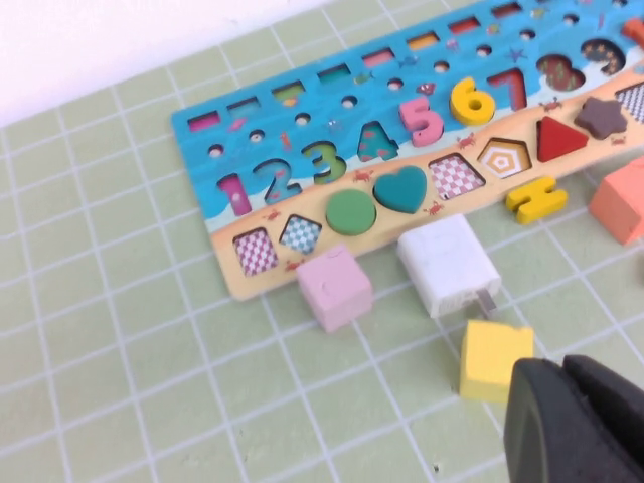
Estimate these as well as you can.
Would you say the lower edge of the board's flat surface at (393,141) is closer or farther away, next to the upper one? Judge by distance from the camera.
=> closer
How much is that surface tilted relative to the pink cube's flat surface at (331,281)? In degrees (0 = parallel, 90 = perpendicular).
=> 1 degree
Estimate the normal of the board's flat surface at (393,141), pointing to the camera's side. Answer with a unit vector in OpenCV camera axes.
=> x=-0.12, y=-0.53, z=-0.84
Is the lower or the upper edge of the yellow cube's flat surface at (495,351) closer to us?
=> lower
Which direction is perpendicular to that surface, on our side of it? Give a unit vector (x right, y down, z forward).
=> x=-0.10, y=-0.49, z=-0.86
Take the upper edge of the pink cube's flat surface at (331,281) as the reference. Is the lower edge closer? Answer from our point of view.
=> yes
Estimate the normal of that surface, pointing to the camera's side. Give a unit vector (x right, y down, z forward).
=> x=-0.11, y=-0.51, z=-0.85
